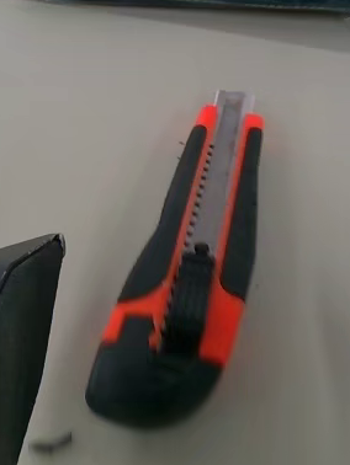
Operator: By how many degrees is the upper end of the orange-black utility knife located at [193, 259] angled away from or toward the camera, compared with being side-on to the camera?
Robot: Away from the camera by 42°.
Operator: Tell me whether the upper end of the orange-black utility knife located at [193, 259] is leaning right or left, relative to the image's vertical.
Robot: Right.
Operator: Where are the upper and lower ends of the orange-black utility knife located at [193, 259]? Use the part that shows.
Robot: [246, 94] and [139, 429]
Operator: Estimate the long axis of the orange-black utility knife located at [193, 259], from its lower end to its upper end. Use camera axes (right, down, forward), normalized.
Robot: x=0.27, y=-0.73, z=0.63
